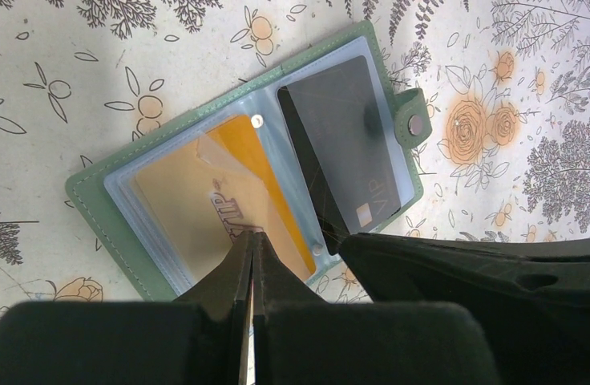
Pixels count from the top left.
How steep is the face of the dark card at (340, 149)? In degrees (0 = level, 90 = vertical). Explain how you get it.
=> Normal (right, down, forward): x=0.52, y=0.10, z=-0.85
Up: x=0.52, y=0.12, z=-0.84
Result: 1 deg.
